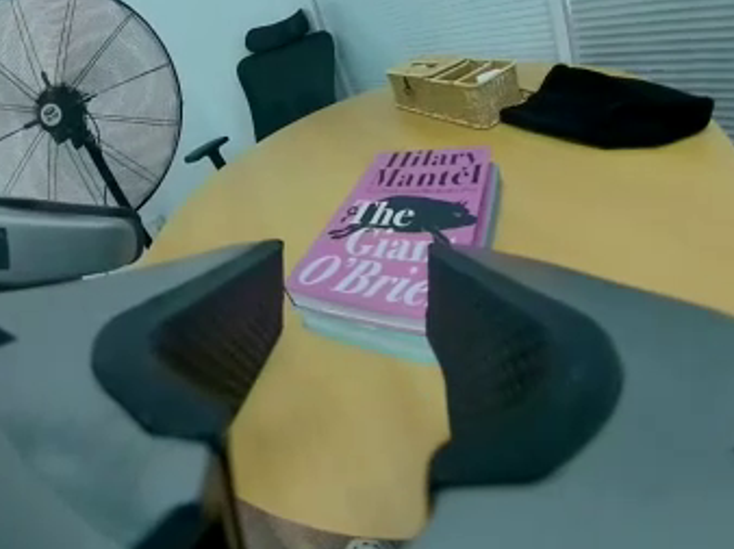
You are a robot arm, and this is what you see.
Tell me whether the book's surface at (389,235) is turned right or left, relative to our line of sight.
left
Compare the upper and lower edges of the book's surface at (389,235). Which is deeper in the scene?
the upper edge
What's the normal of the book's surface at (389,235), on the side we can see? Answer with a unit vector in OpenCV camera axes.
(-0.30, -0.64, -0.71)
